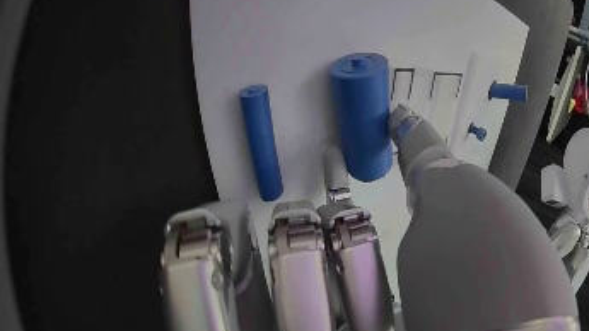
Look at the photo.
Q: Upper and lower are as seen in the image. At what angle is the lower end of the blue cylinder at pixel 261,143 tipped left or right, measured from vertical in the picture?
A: right by 11 degrees
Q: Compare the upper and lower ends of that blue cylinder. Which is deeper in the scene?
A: the lower end
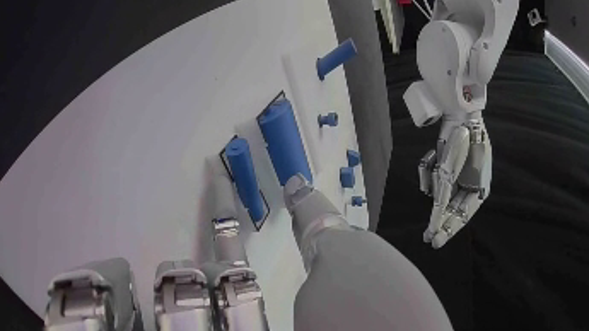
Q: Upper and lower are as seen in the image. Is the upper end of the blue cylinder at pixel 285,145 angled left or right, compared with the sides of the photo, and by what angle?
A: left by 18 degrees
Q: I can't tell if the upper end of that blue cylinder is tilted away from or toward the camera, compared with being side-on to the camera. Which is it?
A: toward the camera
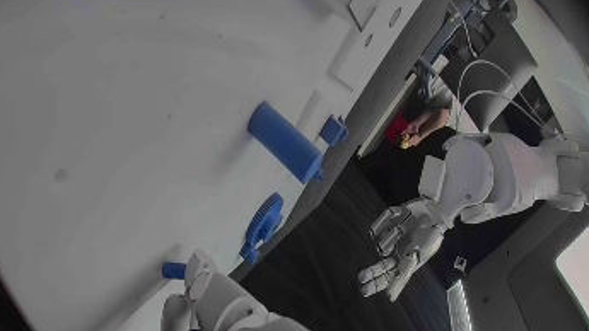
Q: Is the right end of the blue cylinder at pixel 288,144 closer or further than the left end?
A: closer
